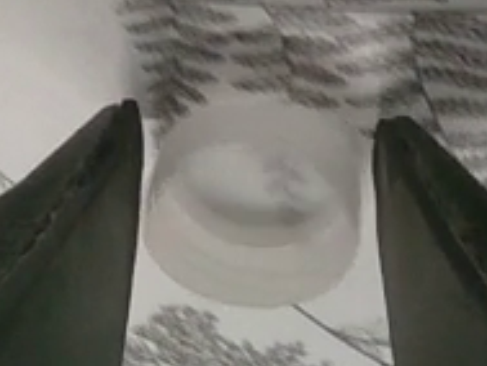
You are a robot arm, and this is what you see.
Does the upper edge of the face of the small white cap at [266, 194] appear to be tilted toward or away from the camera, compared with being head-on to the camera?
toward
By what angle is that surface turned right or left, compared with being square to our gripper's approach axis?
left by 6 degrees
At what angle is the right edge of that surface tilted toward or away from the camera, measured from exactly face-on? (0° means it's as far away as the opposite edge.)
toward by 6 degrees
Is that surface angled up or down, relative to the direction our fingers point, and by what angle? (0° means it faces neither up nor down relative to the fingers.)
up by 29 degrees
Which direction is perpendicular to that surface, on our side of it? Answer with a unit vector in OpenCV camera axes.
x=-0.11, y=0.50, z=-0.86
